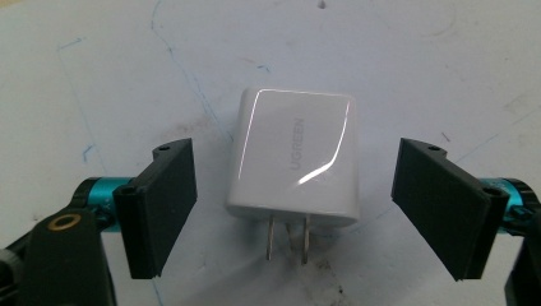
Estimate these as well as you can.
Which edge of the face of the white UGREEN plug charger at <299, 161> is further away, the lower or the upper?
upper
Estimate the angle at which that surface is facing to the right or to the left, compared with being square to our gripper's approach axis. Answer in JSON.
{"direction": "right", "degrees": 1}
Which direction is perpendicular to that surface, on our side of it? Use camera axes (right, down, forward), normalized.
x=0.01, y=-0.39, z=-0.92
